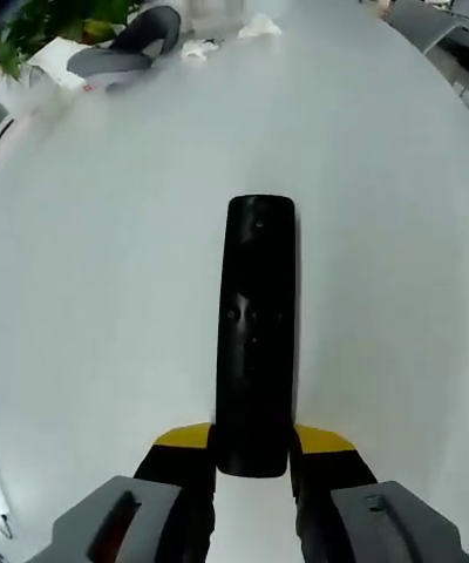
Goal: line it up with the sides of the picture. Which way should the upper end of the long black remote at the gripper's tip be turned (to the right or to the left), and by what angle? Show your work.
Ends: upper <260, 195>; lower <253, 477>
Result: Turn it to the left by 1°.
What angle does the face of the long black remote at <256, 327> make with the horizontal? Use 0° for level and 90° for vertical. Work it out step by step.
Normal (right, down, forward): (-0.13, -0.20, -0.97)
Up: (-0.14, -0.23, -0.96)
Result: 2°.
